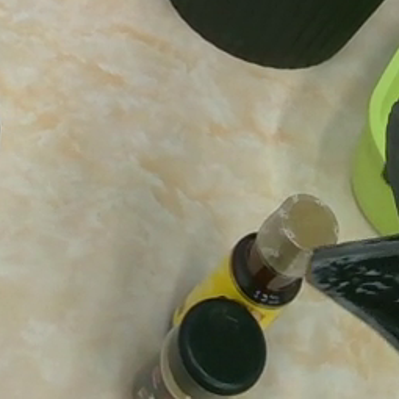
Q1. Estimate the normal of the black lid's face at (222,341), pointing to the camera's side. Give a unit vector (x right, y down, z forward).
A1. [0.30, -0.49, -0.82]

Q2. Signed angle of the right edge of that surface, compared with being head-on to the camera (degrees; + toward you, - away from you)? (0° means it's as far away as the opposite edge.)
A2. -20

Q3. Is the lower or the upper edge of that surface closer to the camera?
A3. lower

